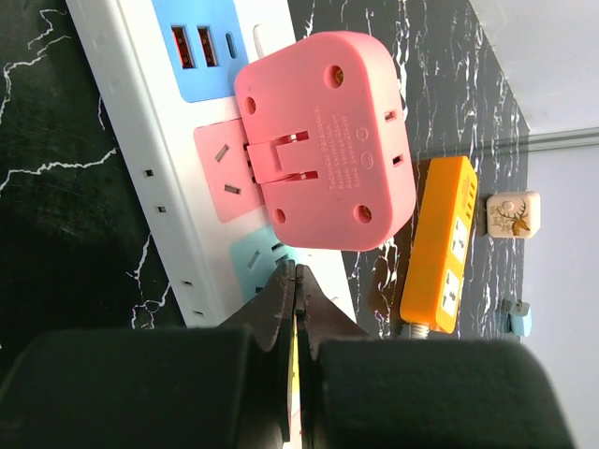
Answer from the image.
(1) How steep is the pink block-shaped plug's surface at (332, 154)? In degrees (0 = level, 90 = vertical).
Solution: 88 deg
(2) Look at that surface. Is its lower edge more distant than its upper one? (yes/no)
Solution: yes
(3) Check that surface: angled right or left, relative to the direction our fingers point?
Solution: left
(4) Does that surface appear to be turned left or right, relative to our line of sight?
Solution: left
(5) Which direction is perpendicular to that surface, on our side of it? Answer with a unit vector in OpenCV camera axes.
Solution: (-0.60, 0.35, -0.72)
